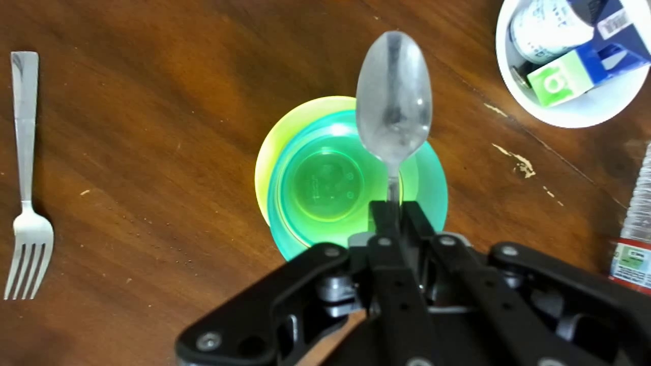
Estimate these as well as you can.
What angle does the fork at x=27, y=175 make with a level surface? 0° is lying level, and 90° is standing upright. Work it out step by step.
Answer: Ends: lower x=34, y=298; upper x=21, y=50
Axis, upper to lower (right, down, forward): (0.01, 1.00, 0.05)
Up: (0.11, 0.05, -0.99)
Result: 0°
